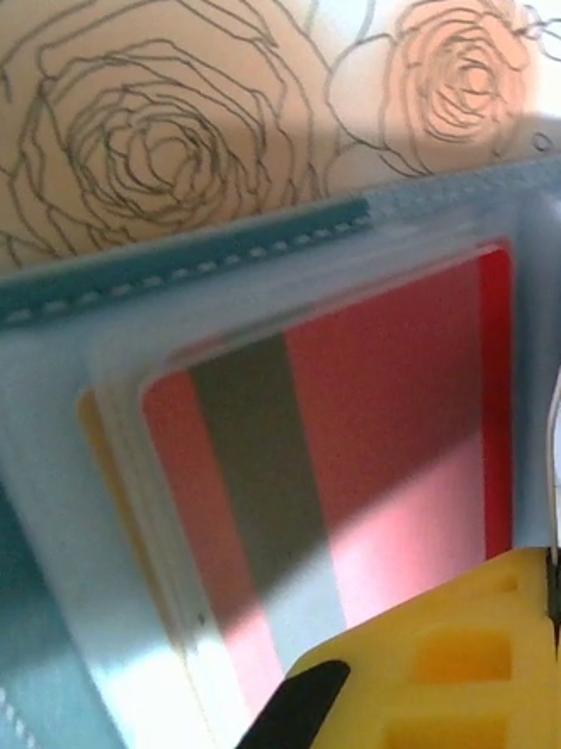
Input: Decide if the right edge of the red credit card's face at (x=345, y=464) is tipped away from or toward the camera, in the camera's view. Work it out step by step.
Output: Normal (right, down, forward): x=0.46, y=0.39, z=-0.80
Result: Away from the camera
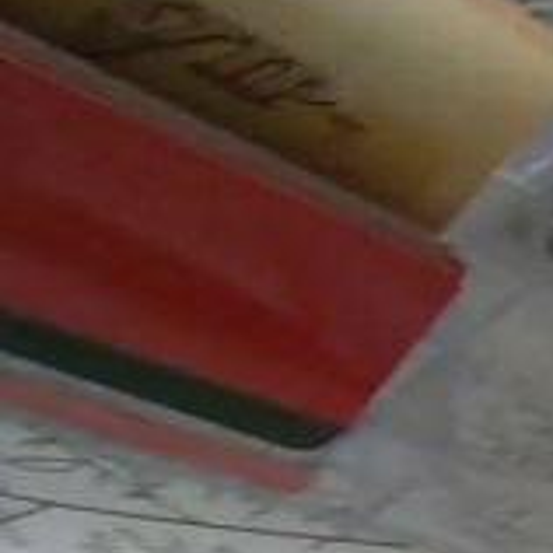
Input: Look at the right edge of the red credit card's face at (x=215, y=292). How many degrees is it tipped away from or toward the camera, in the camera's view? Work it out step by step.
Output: Normal (right, down, forward): x=0.02, y=0.63, z=-0.78
Result: 0°
